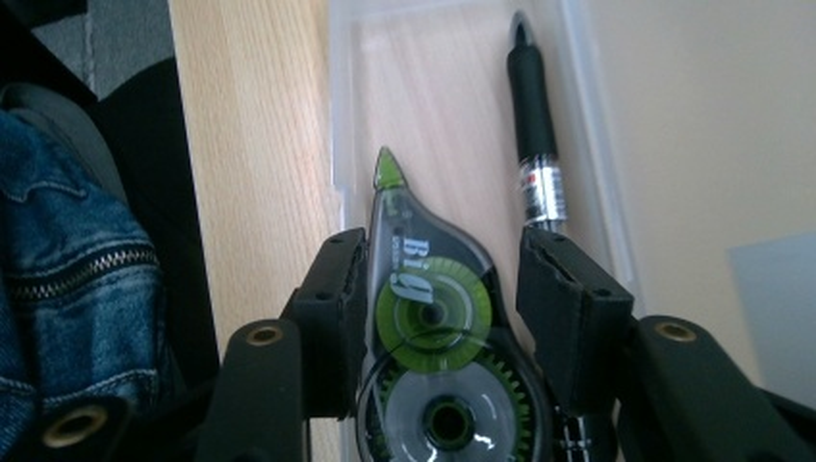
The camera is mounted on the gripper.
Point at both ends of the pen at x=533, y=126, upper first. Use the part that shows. x=517, y=12 and x=547, y=231
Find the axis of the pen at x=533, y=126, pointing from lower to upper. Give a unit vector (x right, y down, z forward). [-0.06, -0.97, 0.23]
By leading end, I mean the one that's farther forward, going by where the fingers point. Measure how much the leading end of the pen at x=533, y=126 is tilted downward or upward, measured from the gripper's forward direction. Up by 59°
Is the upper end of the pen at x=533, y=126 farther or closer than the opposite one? Farther
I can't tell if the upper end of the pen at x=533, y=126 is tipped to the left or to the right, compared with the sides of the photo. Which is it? Left
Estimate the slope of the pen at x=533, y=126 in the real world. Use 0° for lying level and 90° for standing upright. 1°
